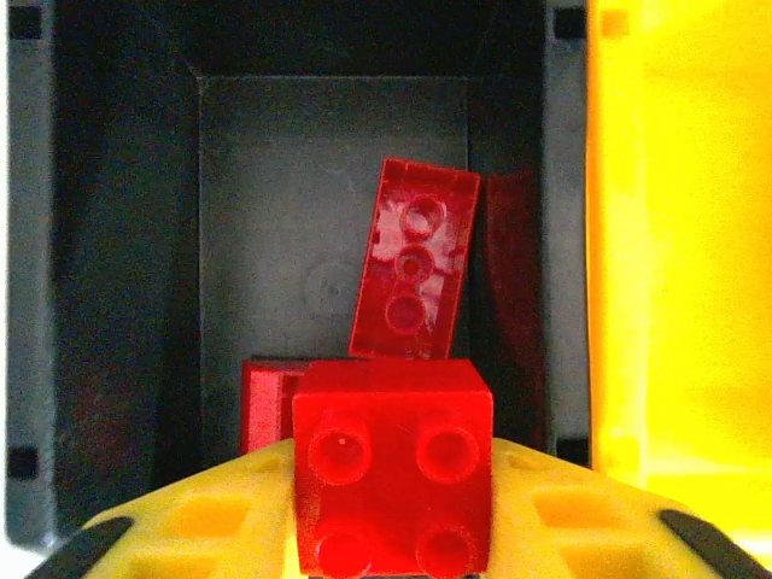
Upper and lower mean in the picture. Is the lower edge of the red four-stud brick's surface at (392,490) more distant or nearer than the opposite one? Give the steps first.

Normal (right, down, forward): [-0.01, 0.07, -1.00]
Result: More distant.

